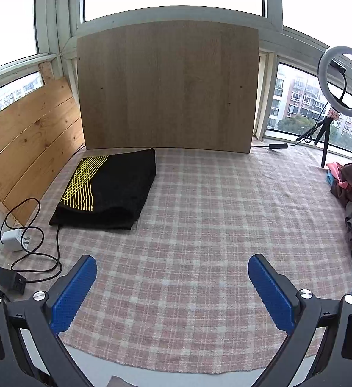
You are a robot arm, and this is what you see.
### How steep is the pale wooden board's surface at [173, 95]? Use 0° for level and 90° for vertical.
78°

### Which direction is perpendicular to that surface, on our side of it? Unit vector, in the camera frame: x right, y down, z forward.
(-0.09, 0.54, -0.84)

